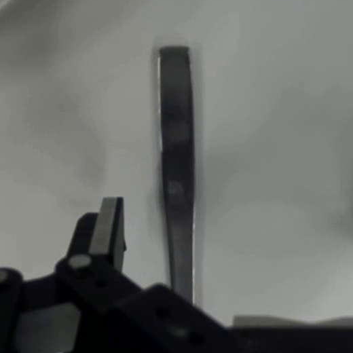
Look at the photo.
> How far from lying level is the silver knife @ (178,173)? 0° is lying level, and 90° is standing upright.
0°
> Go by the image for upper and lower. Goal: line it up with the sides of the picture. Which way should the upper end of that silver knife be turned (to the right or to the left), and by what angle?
turn it to the right by 2°
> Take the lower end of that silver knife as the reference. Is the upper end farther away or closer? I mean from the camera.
closer
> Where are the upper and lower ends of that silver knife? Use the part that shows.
(174,46) and (183,302)
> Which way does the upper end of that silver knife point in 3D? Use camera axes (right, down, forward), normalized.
[-0.03, -0.90, -0.44]
